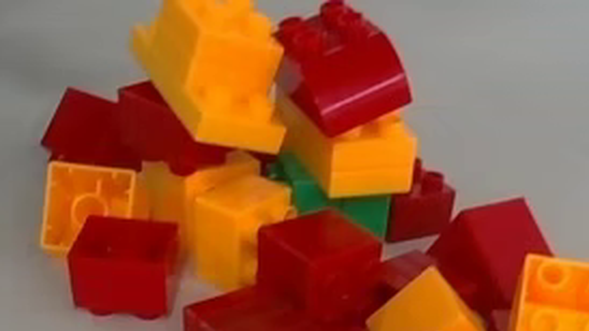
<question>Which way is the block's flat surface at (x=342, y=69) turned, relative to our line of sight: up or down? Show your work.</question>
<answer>Normal (right, down, forward): (0.04, -0.48, -0.88)
Result: up</answer>
